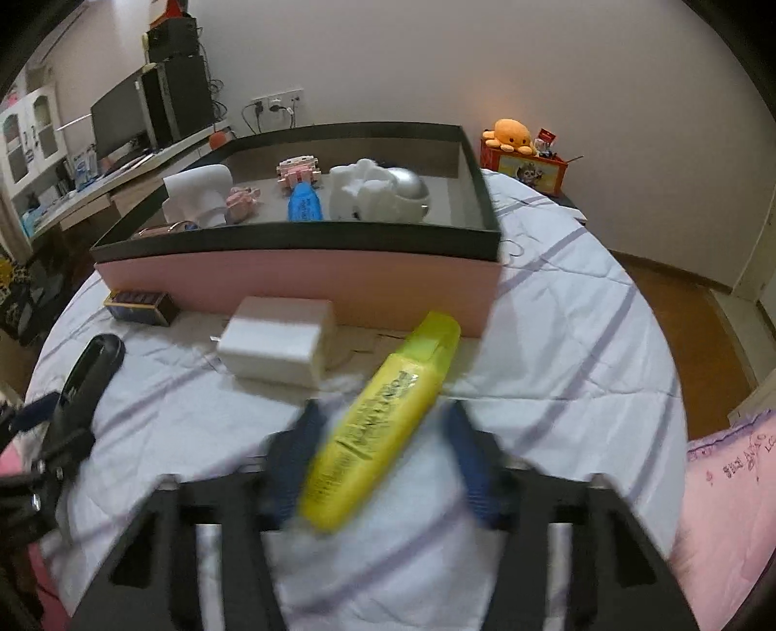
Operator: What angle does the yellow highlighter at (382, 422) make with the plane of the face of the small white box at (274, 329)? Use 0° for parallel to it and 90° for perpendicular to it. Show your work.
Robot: Ends: upper (450, 317); lower (309, 523)
Axis, lower to upper (right, down, forward): (0.53, -0.67, 0.51)
Other normal: (-0.03, -0.68, -0.74)
Result: 3 deg
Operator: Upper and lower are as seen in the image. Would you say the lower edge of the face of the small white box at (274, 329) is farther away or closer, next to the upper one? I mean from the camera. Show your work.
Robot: Normal (right, down, forward): (-0.03, -0.68, -0.74)
Result: closer
